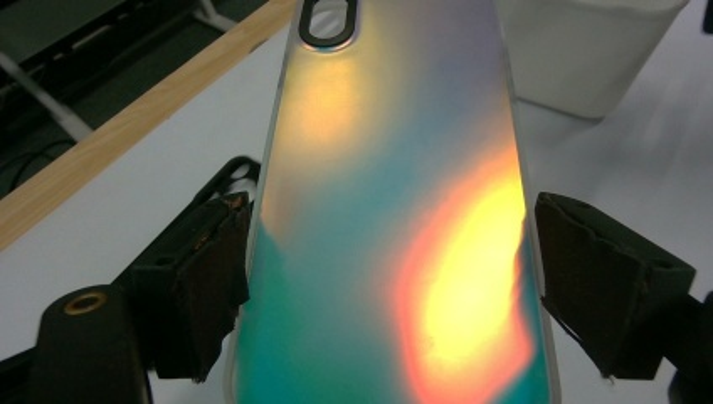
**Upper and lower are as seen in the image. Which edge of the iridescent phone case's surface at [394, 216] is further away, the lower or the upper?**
upper

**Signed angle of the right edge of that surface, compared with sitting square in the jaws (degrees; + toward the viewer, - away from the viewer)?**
2

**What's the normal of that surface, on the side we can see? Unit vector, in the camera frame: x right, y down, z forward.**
x=-0.03, y=-0.36, z=-0.93

